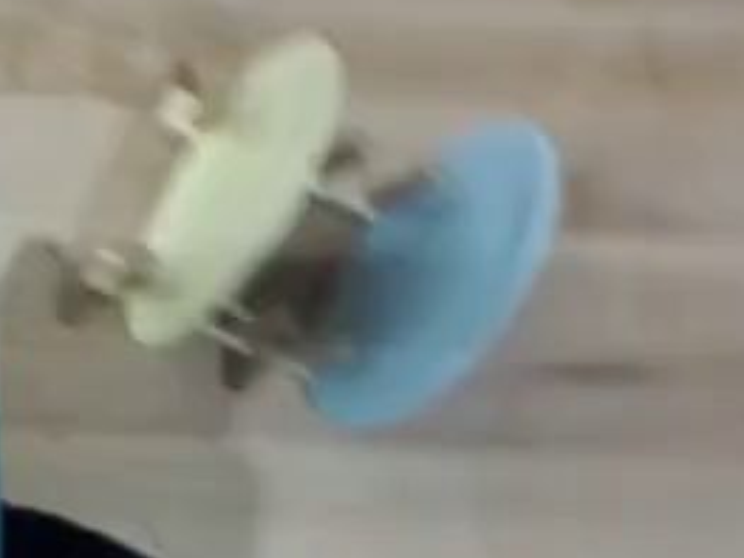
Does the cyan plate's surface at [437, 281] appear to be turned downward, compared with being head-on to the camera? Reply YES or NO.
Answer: NO
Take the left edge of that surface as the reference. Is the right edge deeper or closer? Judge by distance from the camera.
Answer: Closer.
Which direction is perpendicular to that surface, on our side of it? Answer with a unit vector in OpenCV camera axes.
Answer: x=-0.78, y=-0.46, z=-0.41
